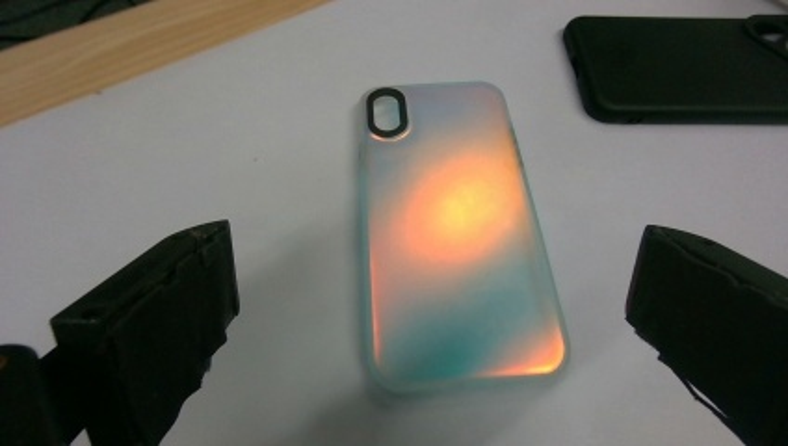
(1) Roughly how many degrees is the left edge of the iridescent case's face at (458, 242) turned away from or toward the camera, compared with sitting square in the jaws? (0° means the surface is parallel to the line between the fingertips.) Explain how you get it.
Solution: Normal (right, down, forward): [0.01, -0.46, -0.89]
Line between the fingertips: [1.00, 0.00, 0.00]
Result: Toward by 1 deg
